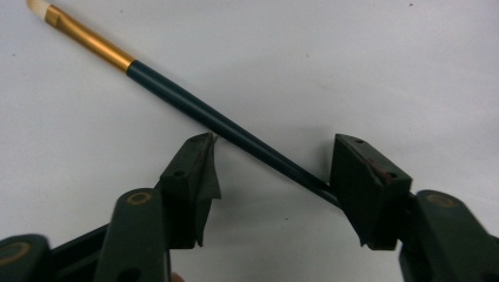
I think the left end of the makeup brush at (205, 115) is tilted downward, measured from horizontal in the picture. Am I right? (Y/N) N
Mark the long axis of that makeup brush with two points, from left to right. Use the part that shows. (27, 0) and (340, 202)
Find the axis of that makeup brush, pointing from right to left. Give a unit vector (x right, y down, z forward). [-0.83, -0.54, -0.10]
